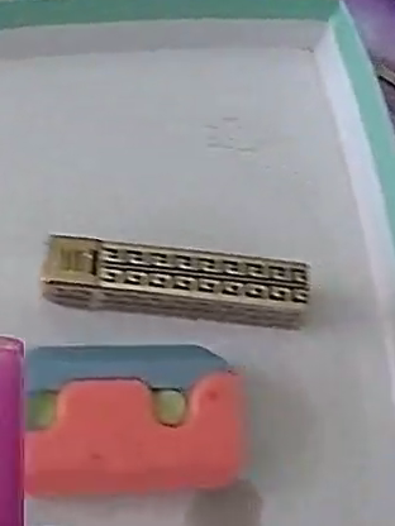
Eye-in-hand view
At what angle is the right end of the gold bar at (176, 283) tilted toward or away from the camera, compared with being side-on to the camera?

7° away from the camera.

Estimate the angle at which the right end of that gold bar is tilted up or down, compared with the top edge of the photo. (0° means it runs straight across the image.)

7° down.

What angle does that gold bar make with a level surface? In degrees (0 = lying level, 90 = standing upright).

0°.

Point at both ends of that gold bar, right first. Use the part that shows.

(310, 300) and (41, 267)

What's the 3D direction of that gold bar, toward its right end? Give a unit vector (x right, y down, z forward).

(0.98, 0.11, 0.15)

